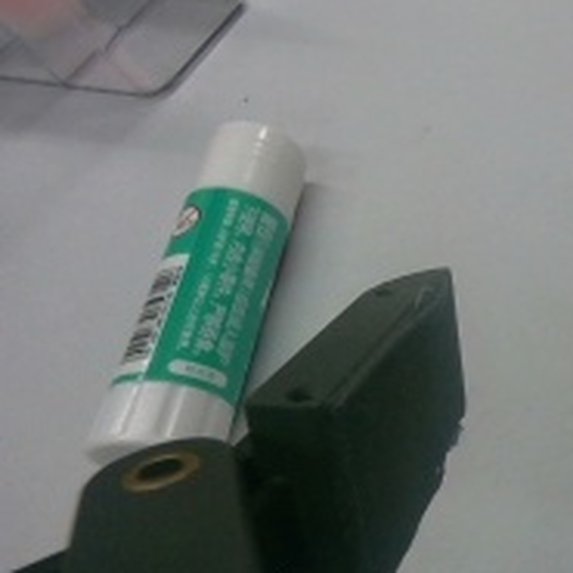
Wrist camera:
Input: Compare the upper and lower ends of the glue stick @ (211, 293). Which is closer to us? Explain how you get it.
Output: Ends: upper (266, 127); lower (152, 470)
Axis, lower to upper (right, down, forward): [0.20, -0.83, 0.51]
Result: Lower
